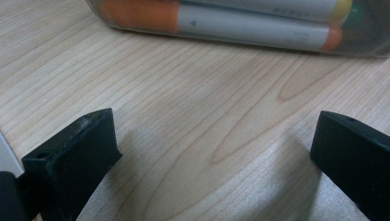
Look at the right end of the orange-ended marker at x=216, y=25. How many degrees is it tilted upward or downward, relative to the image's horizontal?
Downward by 6 degrees
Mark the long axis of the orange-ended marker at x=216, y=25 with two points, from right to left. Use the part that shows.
x=341, y=39 and x=98, y=12
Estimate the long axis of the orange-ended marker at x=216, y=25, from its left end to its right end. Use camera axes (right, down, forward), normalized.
(0.99, 0.12, -0.04)
